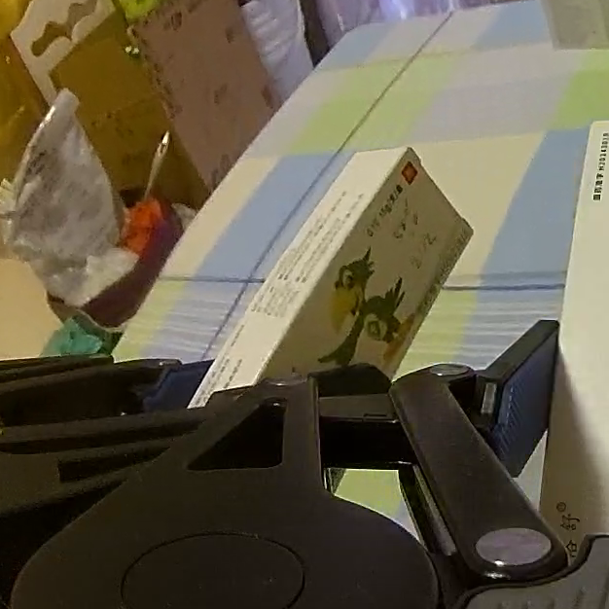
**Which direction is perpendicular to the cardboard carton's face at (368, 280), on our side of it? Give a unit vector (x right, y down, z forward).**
[0.57, 0.07, -0.82]

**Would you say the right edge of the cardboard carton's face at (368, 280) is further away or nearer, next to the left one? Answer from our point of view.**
further away

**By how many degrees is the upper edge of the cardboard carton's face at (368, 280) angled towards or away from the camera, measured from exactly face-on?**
4 deg towards

